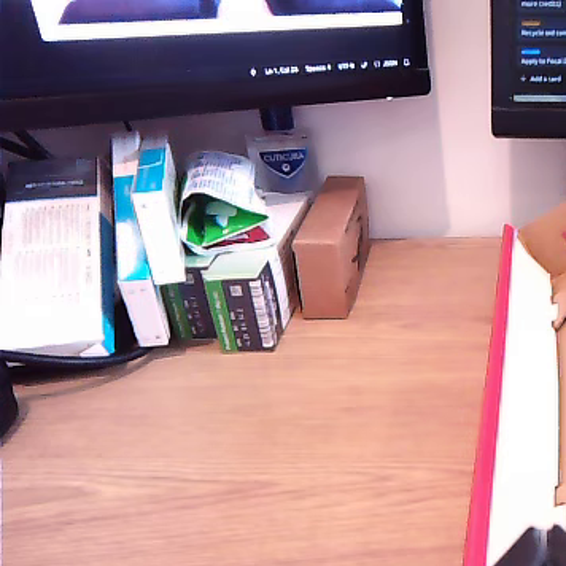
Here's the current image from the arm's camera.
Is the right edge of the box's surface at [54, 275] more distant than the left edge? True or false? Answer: False.
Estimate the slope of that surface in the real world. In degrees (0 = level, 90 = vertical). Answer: 29 deg.
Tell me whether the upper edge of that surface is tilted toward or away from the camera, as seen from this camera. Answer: Away.
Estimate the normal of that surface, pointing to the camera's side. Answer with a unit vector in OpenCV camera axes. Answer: [-0.18, -0.61, -0.77]
